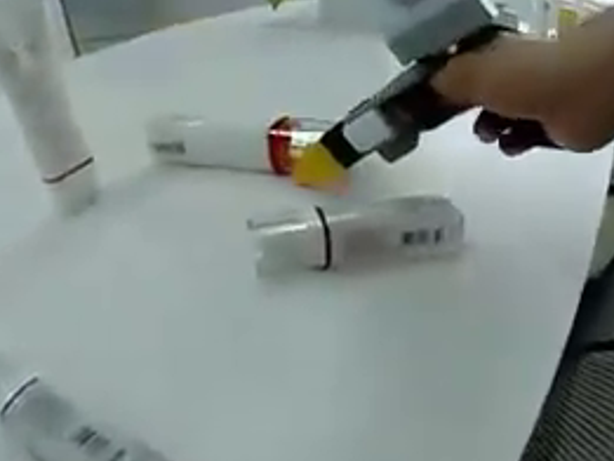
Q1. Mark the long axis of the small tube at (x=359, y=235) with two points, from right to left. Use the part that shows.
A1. (x=462, y=221) and (x=255, y=254)

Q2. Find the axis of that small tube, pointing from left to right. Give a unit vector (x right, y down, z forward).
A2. x=0.97, y=-0.19, z=0.16

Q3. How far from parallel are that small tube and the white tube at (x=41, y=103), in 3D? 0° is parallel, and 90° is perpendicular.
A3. 90 deg

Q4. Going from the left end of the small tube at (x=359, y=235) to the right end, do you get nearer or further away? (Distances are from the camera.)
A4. further away

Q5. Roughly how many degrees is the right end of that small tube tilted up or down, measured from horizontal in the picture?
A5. up by 9 deg

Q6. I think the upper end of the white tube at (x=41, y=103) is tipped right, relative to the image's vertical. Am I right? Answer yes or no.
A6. no

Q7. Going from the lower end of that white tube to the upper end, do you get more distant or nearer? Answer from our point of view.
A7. nearer

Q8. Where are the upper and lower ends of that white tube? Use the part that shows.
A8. (x=1, y=0) and (x=84, y=207)

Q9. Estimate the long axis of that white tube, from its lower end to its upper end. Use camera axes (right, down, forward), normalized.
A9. x=-0.09, y=-0.84, z=-0.53

